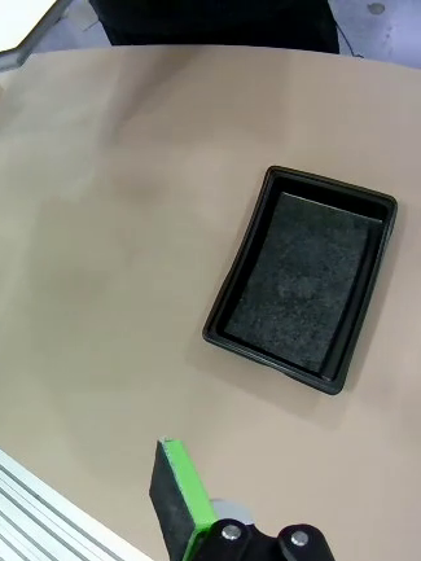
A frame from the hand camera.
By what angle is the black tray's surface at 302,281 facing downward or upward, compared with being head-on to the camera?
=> up by 22°
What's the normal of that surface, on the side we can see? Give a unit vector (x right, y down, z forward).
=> [-0.24, -0.37, -0.90]
